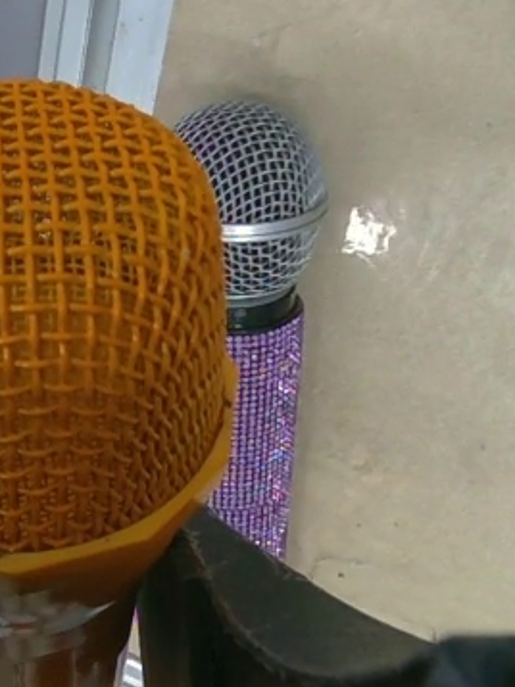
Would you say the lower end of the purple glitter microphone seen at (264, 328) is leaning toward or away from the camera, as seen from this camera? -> away from the camera
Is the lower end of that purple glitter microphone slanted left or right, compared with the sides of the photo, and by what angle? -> left by 1°
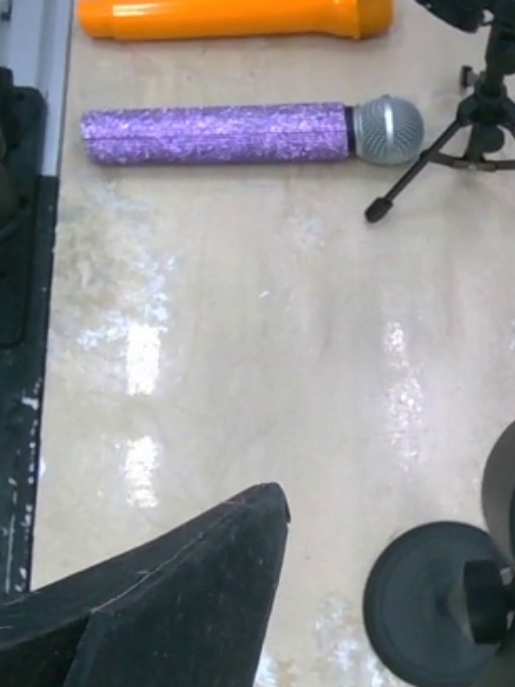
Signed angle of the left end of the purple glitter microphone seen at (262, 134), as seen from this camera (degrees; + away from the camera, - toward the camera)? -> 7
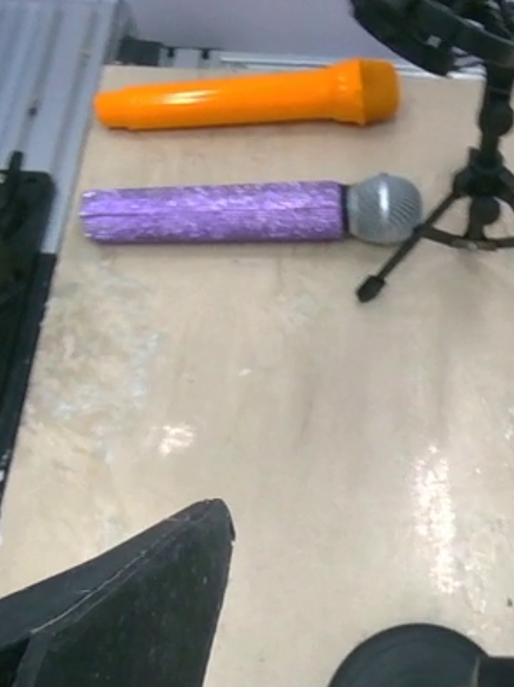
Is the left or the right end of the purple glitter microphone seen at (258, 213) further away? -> the left end
